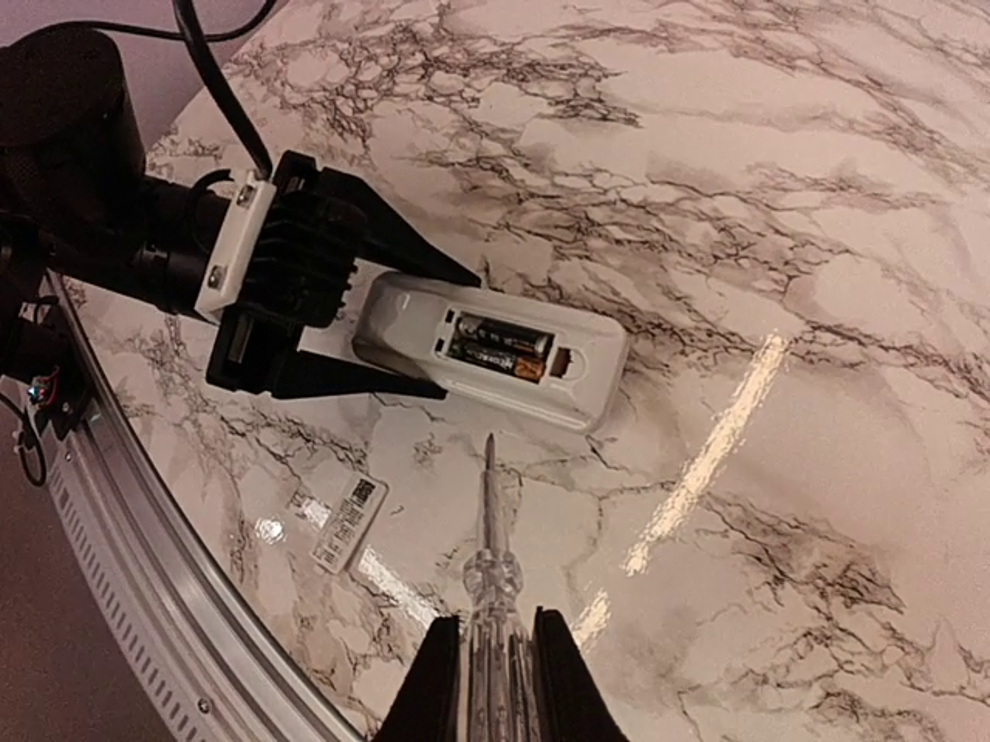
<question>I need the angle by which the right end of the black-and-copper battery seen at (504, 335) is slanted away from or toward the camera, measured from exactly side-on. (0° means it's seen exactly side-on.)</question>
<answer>26° toward the camera</answer>
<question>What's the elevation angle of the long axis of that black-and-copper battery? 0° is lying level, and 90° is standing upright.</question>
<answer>2°</answer>
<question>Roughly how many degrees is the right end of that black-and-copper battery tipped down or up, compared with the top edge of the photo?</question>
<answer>14° down</answer>
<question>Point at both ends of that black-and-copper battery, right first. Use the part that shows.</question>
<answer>(551, 347) and (457, 323)</answer>
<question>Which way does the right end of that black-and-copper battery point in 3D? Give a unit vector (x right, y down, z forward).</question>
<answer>(0.87, 0.25, -0.43)</answer>
